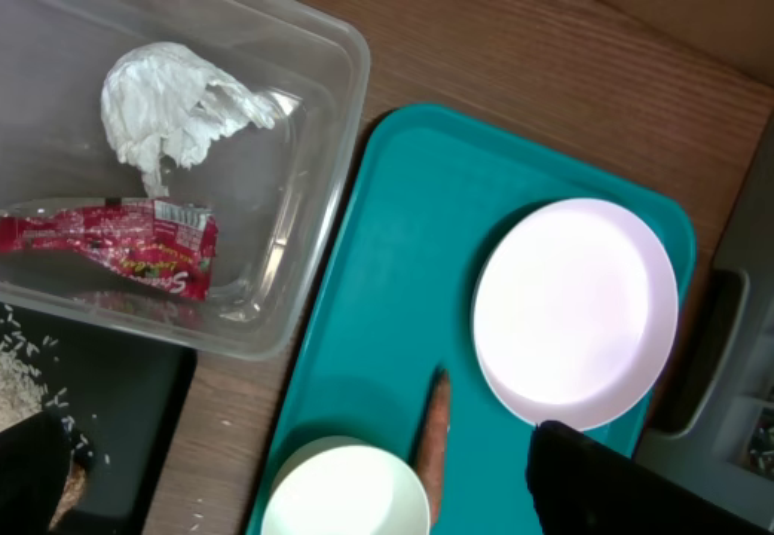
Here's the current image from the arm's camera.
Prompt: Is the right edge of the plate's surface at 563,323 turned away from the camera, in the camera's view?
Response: Yes.

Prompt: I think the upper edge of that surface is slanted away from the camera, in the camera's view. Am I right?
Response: No.

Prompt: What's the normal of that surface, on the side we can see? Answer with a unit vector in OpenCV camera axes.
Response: [0.34, 0.08, -0.94]

